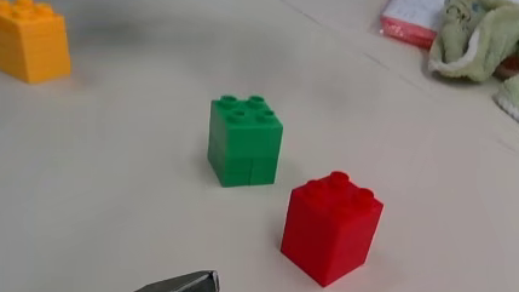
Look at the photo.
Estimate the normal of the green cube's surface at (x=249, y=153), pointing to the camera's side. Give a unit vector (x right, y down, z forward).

x=0.29, y=0.49, z=-0.82

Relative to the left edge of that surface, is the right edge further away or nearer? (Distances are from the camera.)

Further away.

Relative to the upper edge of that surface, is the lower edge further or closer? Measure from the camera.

Further.

